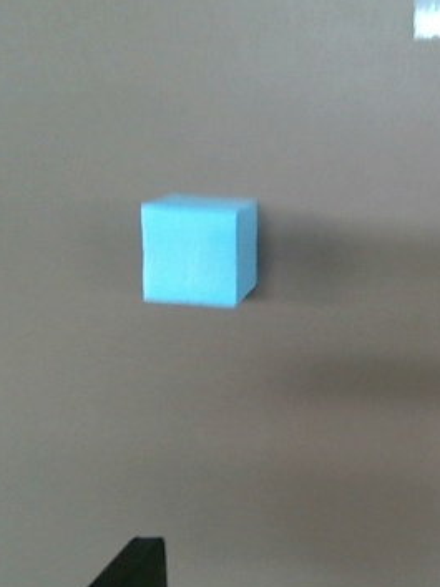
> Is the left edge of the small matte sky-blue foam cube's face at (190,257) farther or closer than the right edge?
Farther.
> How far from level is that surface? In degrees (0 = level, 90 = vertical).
3 degrees.
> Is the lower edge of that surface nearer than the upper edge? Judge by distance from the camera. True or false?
False.
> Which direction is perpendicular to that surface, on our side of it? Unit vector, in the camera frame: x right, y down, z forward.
[-0.26, 0.24, -0.94]
